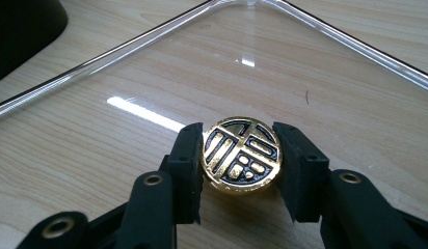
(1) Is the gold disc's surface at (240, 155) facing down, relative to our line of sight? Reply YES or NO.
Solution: NO
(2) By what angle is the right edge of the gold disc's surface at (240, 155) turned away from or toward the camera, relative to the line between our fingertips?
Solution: Toward the camera by 4 deg
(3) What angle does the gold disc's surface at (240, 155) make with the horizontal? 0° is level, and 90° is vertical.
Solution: 0 deg
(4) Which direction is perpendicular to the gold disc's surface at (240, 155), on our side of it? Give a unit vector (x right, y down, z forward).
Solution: x=-0.07, y=-0.55, z=-0.83
